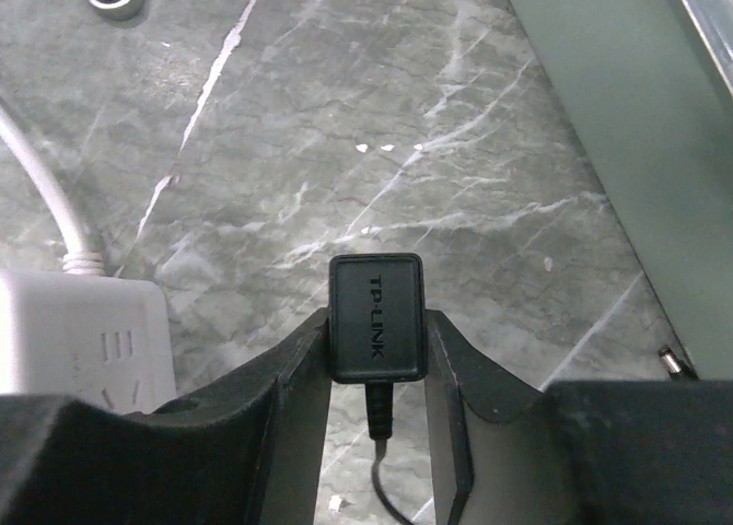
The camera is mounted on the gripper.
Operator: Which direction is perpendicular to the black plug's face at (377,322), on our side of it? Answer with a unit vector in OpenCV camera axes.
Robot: x=-0.04, y=-0.17, z=-0.98
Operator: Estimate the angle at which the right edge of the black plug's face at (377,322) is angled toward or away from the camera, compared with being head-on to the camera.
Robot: 1° toward.
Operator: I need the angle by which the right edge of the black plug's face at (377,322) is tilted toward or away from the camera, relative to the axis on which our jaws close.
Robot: 2° away.
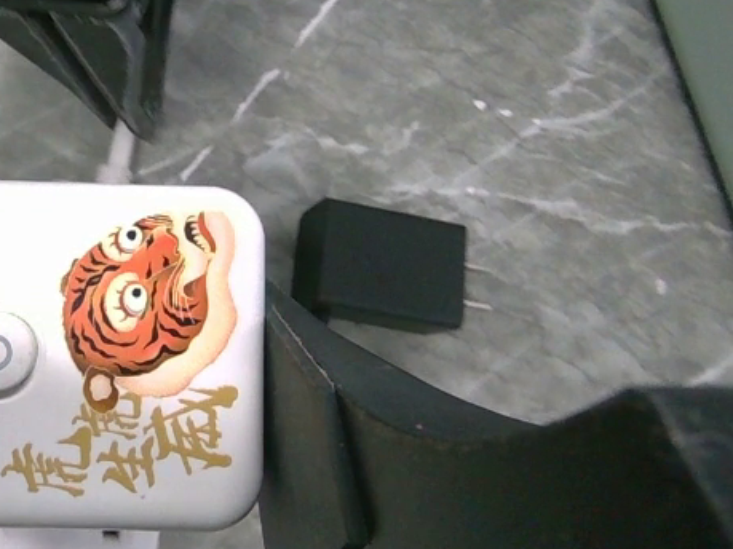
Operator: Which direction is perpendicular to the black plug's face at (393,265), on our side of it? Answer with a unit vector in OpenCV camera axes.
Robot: x=0.43, y=-0.15, z=-0.89
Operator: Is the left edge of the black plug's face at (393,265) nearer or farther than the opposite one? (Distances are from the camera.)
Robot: Nearer.
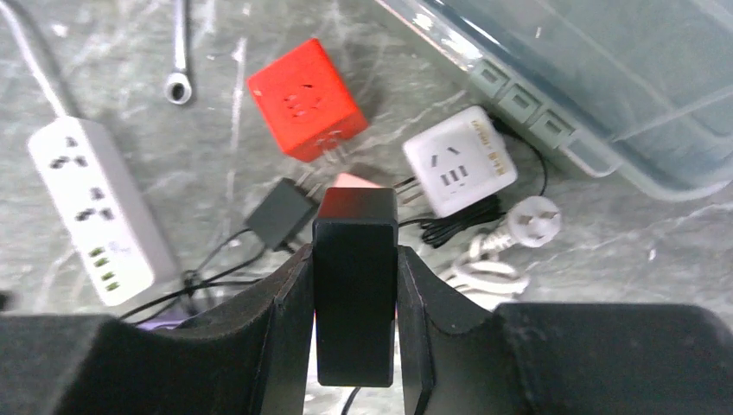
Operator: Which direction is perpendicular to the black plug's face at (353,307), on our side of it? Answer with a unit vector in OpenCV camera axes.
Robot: x=-0.09, y=0.25, z=-0.96
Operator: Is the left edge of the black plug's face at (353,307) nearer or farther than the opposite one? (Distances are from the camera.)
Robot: Farther.
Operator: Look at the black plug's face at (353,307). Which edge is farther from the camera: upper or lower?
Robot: Lower.
